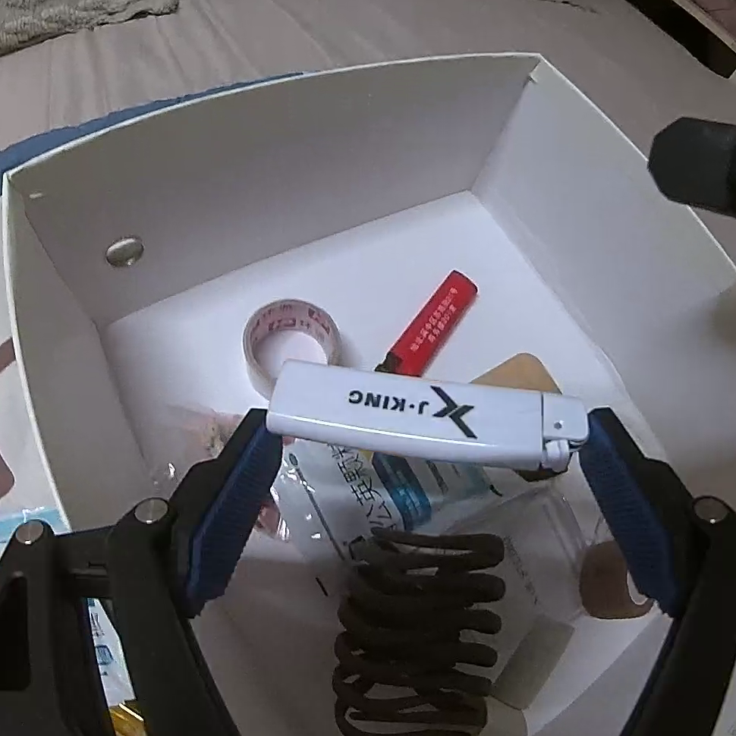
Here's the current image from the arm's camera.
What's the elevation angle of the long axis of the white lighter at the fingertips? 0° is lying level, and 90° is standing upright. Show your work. Ends: left (269, 394); right (588, 437)
Axis, right to left (right, down, forward): x=-0.98, y=-0.15, z=0.11
Up: x=0.15, y=-0.39, z=-0.91
Result: 11°
